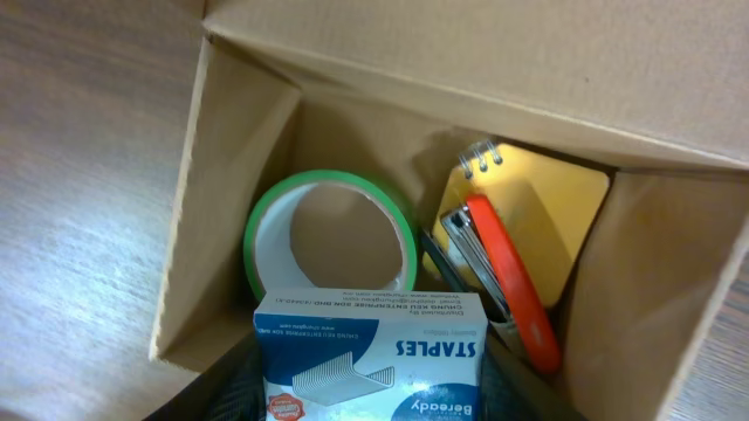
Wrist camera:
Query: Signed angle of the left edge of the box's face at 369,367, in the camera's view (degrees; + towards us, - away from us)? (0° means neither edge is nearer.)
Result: -4
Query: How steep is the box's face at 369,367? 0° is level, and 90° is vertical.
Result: 7 deg
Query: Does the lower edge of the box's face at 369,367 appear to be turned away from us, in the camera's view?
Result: yep
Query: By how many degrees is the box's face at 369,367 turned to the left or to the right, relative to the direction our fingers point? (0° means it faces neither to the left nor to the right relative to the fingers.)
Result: 3 deg to the left
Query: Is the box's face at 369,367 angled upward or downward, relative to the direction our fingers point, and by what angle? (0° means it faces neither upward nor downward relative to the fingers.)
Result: 11 deg upward
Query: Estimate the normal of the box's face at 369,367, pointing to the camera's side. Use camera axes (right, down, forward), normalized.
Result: [-0.04, 0.23, -0.97]
